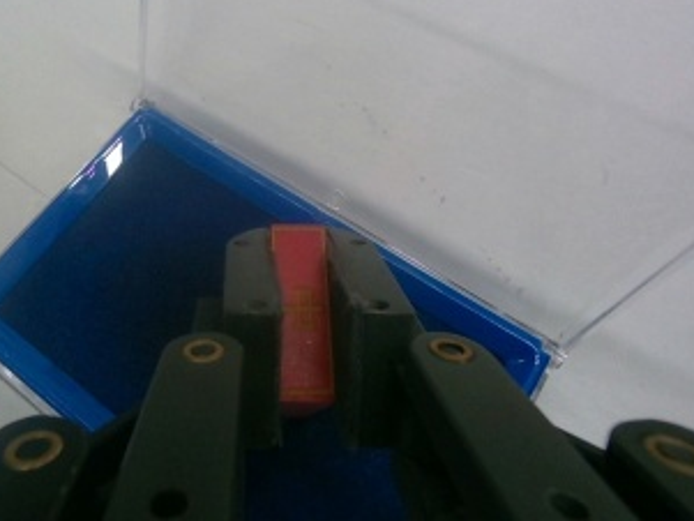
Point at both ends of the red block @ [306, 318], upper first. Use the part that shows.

[300, 225] and [312, 416]

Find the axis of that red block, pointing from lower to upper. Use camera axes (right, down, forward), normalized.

(-0.09, -0.89, 0.44)

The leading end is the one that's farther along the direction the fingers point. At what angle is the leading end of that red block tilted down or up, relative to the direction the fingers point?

44° up

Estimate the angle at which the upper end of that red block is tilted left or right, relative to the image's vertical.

4° left

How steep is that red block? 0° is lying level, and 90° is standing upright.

6°

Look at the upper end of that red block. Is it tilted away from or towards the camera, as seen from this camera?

away

